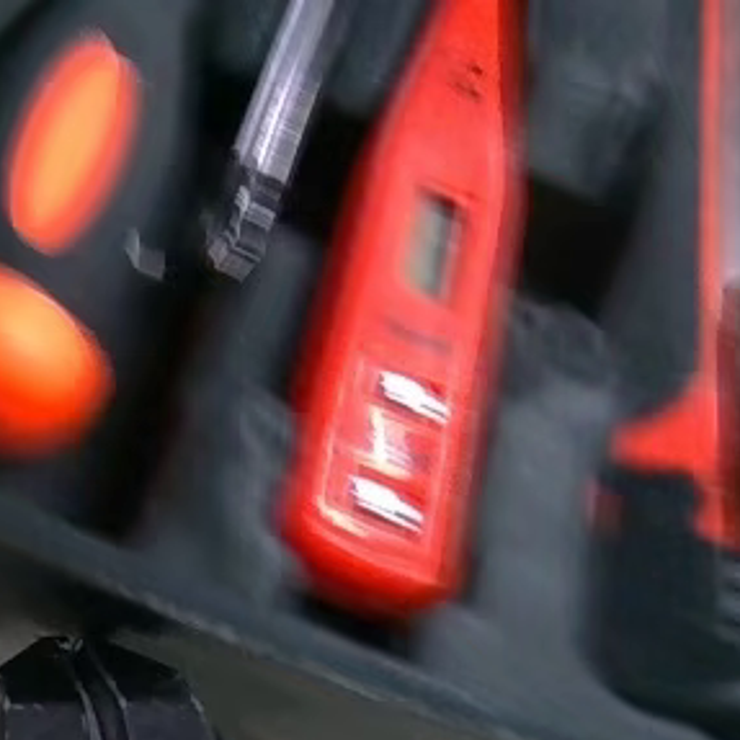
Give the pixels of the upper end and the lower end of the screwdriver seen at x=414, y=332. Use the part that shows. x=474, y=0 and x=362, y=615
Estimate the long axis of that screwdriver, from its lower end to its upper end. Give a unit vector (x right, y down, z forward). (0.12, -0.73, 0.68)
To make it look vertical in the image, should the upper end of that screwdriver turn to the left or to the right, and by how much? Turn it 10° left.
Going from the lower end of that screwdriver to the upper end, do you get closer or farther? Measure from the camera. Farther.
